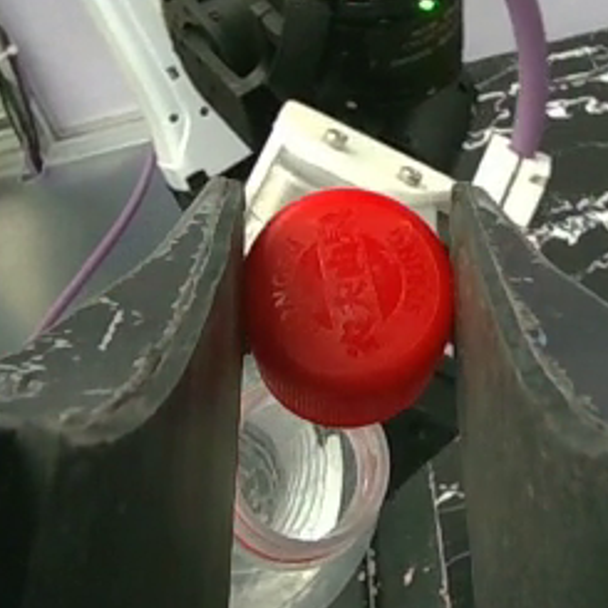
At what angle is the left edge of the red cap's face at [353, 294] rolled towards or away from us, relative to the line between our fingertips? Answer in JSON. {"direction": "towards", "degrees": 3}
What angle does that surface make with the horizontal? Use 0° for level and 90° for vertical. 32 deg
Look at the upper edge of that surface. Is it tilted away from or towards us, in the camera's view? away
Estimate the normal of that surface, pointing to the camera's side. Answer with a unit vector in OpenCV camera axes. [-0.02, -0.25, -0.97]
